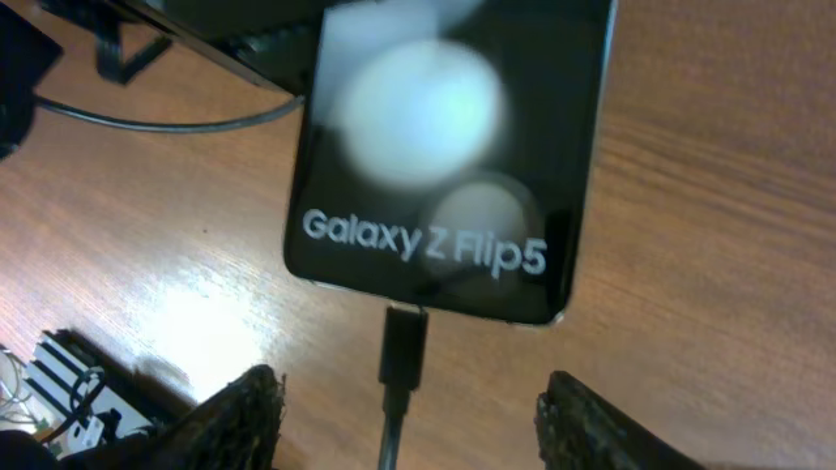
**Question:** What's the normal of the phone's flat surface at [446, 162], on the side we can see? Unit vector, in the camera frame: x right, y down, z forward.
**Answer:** (-0.30, -0.05, -0.95)

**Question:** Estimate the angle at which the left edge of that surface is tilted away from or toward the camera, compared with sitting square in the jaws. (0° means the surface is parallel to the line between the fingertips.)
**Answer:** away by 18°

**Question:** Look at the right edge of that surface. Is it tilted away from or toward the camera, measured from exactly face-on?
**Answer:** toward

